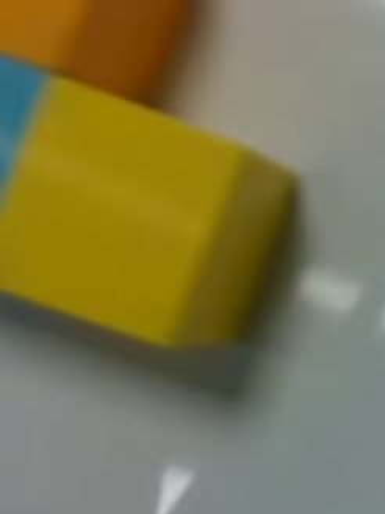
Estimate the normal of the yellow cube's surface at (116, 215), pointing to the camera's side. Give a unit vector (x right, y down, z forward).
x=-0.15, y=-0.06, z=-0.99
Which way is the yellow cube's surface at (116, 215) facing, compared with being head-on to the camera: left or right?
left
